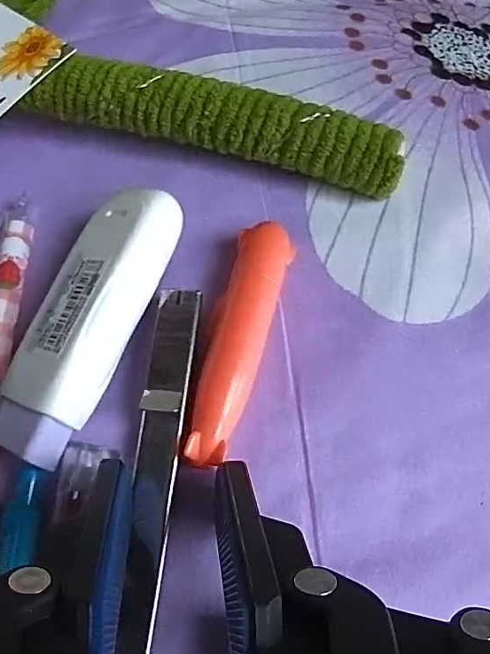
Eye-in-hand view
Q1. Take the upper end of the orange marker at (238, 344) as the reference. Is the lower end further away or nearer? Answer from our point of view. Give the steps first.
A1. Ends: lower (199, 466); upper (274, 222)
Axis, upper to lower (right, down, forward): [-0.27, 0.89, -0.36]
Result: Nearer.

